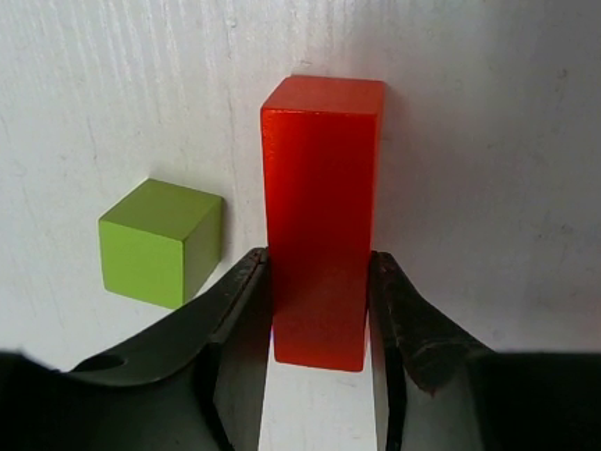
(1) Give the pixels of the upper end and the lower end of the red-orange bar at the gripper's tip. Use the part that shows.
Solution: x=323, y=76 and x=317, y=370
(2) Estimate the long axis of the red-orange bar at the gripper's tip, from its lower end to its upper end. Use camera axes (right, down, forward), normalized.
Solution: x=0.00, y=-0.84, z=-0.54
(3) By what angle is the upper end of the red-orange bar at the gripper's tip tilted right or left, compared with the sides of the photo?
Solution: right by 1 degree
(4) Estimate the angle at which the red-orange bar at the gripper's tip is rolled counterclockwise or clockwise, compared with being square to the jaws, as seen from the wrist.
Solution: clockwise by 2 degrees
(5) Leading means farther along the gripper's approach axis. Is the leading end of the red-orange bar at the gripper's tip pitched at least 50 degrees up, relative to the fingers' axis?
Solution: yes
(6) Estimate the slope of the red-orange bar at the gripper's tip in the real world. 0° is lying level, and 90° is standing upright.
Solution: 0 degrees
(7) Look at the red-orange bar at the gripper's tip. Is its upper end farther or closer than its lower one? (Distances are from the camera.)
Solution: closer
